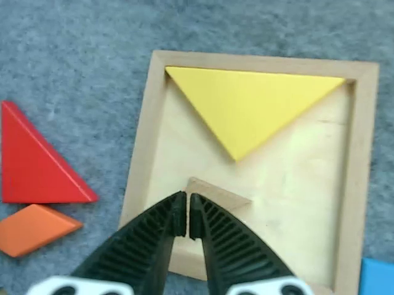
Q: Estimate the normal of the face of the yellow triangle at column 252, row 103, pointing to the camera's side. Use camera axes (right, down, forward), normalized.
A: x=-0.26, y=-0.16, z=-0.95
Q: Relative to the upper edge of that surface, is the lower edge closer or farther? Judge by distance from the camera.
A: closer
